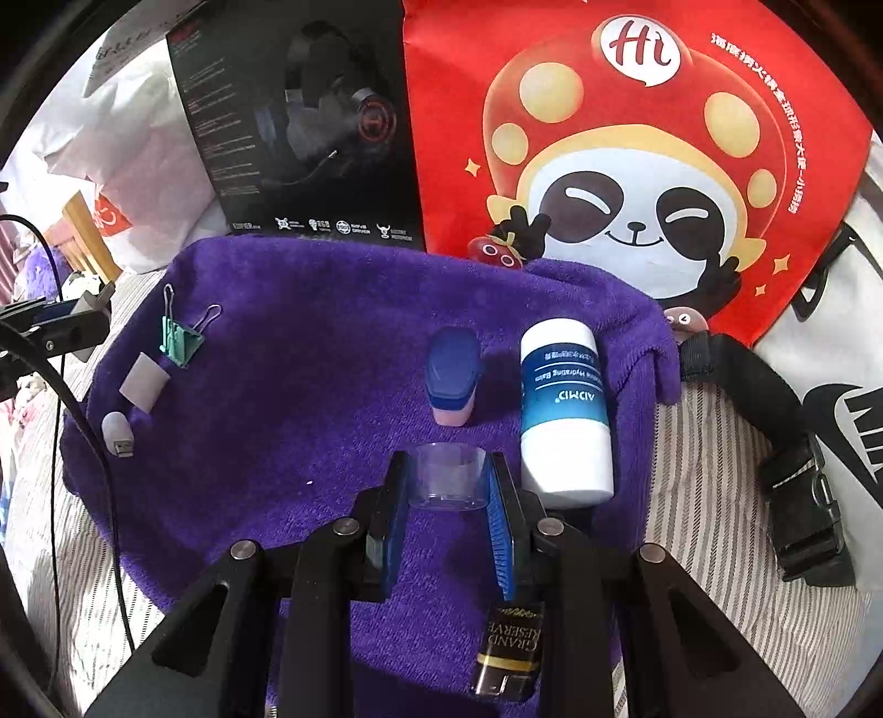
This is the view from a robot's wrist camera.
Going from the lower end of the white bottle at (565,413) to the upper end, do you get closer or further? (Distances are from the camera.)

further

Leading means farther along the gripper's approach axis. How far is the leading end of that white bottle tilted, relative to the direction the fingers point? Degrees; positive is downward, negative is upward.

-44

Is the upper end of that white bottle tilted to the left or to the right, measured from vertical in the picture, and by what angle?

5 degrees to the left

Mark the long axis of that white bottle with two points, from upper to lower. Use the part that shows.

(554,318) and (569,509)

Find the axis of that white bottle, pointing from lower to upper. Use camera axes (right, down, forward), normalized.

x=0.09, y=-0.82, z=0.56

